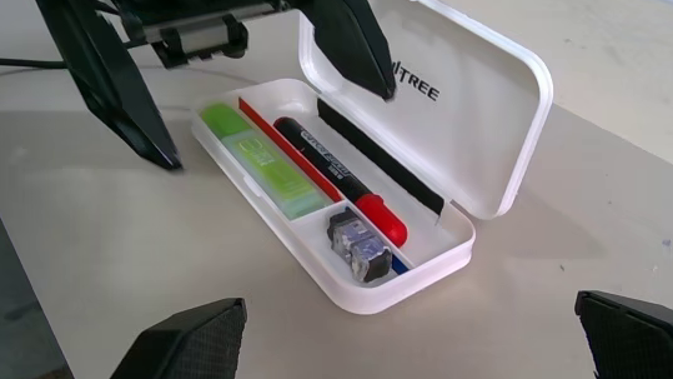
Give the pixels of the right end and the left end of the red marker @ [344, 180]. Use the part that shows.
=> [406, 240] and [278, 118]
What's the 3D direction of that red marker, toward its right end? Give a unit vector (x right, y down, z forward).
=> [0.57, 0.55, -0.61]
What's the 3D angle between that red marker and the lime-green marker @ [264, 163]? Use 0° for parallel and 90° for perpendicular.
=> 1 deg
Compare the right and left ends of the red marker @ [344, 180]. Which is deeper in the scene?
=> the left end
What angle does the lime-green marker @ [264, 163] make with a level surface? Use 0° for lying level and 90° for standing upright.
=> 2 deg
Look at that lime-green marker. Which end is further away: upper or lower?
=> the upper end
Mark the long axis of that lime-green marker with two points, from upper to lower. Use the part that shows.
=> [209, 104] and [316, 217]
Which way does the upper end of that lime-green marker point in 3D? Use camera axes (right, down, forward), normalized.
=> [-0.56, -0.54, 0.62]
